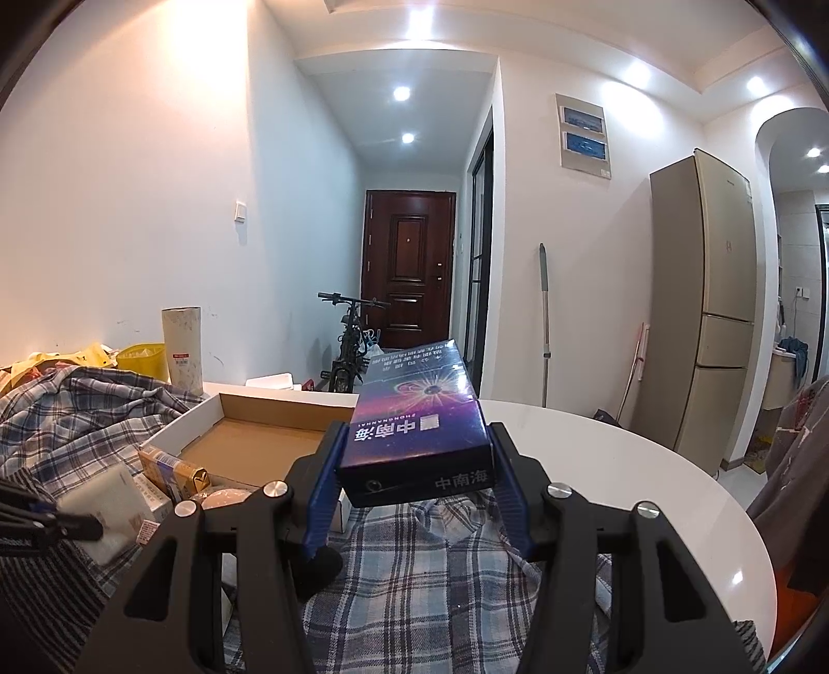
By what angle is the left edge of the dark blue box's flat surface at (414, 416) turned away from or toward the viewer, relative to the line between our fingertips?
12° away

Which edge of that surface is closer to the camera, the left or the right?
right

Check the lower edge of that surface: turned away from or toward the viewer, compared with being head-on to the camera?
toward

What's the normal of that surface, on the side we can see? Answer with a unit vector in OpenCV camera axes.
(-0.20, -0.91, -0.36)

